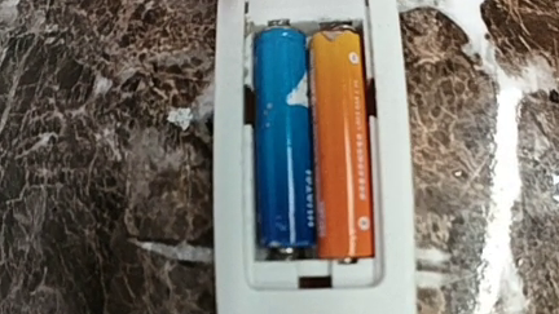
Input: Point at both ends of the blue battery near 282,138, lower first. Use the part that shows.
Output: 286,251 and 280,26
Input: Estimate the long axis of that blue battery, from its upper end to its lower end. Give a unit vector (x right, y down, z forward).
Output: [0.03, 0.98, -0.21]
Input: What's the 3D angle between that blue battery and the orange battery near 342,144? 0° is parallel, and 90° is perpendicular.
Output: 1°
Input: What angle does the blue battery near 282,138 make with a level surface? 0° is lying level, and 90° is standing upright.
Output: 0°
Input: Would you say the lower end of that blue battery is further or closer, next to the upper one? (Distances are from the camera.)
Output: Closer
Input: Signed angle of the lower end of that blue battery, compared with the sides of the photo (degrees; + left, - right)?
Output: -2
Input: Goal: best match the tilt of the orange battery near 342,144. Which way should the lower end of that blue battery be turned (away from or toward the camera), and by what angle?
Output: Turn it away from the camera by 1°
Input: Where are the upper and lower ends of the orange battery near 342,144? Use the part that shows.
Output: 335,29 and 348,258
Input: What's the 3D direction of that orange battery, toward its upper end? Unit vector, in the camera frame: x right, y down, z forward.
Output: [-0.04, -0.98, 0.20]
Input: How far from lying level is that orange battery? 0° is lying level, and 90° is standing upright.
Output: 1°
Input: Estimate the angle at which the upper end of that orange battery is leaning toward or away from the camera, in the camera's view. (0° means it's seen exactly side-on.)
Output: Away from the camera by 14°
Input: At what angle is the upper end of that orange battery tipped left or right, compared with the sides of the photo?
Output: Left by 3°
